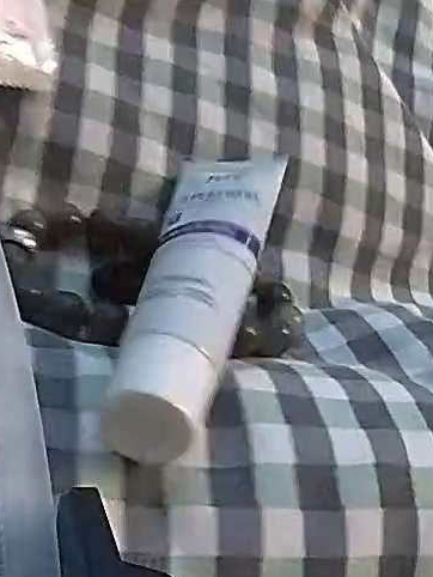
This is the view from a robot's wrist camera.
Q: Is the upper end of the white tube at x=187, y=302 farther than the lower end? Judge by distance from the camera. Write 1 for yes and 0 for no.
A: 1
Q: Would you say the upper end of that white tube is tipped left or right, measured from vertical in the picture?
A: Right
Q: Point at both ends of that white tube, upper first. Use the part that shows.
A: x=231, y=141 and x=137, y=462
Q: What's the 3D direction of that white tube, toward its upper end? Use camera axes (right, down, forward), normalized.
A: x=0.15, y=-0.59, z=0.79
